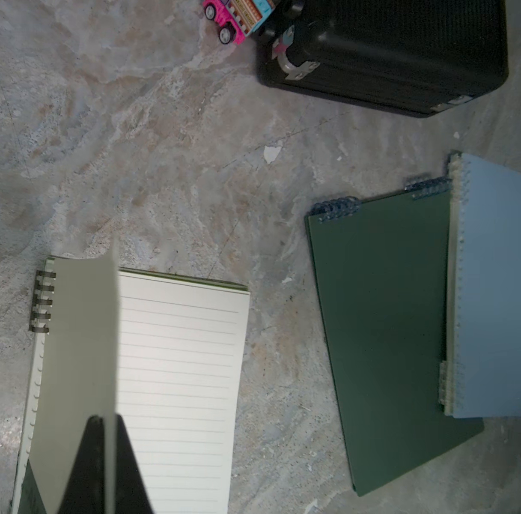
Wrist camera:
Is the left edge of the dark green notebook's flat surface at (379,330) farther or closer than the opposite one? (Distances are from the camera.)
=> closer
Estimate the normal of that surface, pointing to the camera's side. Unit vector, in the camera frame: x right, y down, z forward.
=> (0.63, -0.02, -0.77)
